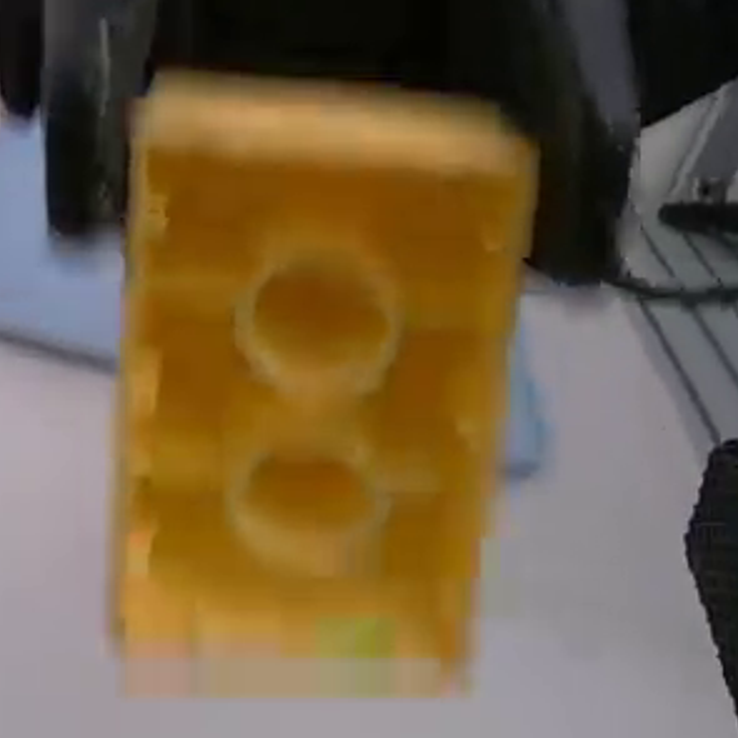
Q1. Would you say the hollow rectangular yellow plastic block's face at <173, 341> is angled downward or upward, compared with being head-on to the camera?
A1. down

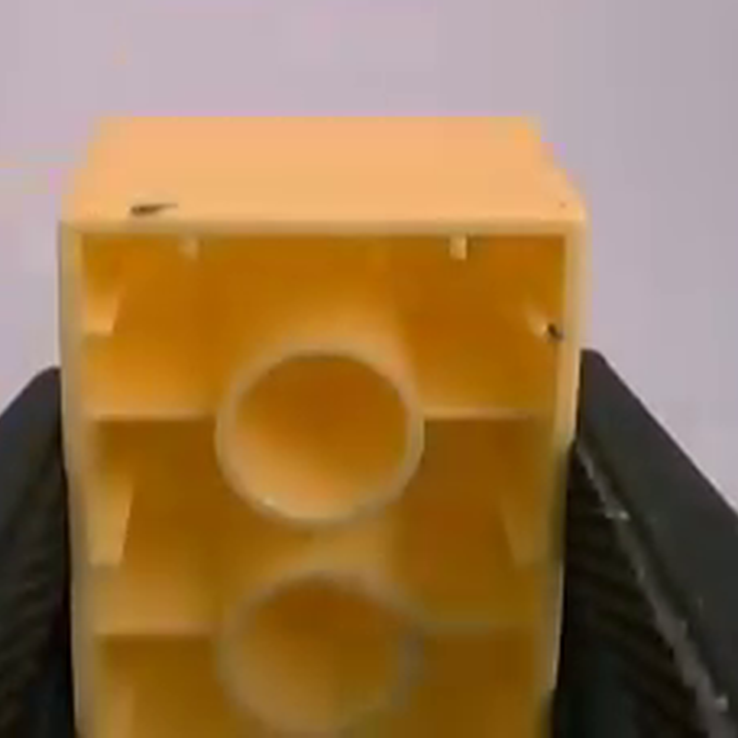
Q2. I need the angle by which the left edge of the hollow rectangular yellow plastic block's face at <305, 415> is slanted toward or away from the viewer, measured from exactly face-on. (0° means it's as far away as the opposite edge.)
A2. 0°

